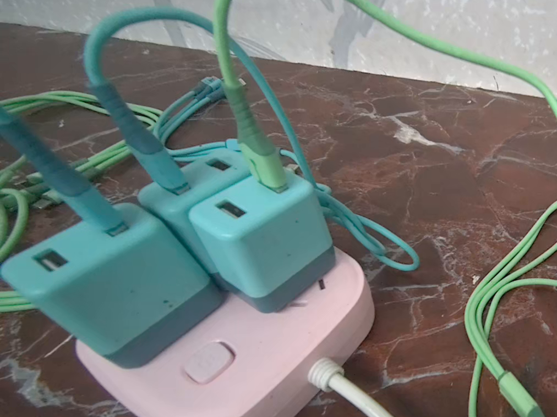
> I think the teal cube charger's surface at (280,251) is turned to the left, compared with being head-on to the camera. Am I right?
no
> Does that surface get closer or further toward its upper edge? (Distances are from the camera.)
closer
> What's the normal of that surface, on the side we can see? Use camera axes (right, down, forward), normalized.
[0.54, 0.35, -0.76]
